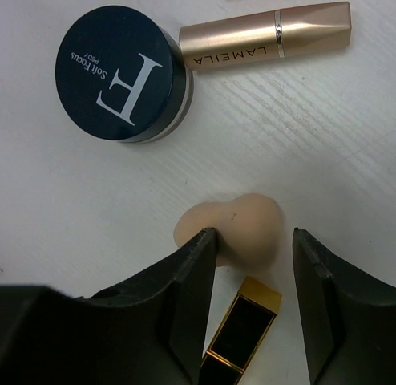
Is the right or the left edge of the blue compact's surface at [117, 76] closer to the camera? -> The right edge
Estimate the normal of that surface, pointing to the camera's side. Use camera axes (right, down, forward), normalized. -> x=-0.34, y=0.13, z=-0.93
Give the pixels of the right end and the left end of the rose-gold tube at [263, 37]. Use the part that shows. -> [351, 24] and [179, 50]
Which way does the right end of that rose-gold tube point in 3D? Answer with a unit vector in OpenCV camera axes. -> x=0.93, y=-0.06, z=-0.35
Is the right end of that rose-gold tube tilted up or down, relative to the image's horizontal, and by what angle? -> Up by 9°
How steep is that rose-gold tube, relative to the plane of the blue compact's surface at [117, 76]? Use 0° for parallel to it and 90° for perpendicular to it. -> 0°
